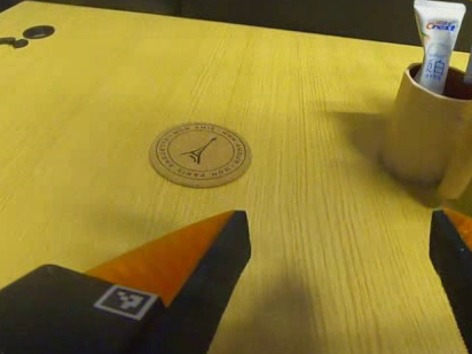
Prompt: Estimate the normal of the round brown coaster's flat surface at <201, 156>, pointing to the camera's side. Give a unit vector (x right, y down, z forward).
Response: x=0.00, y=-0.66, z=-0.75

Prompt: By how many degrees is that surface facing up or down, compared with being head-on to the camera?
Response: 45° up

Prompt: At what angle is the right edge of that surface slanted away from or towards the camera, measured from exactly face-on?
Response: 4° towards

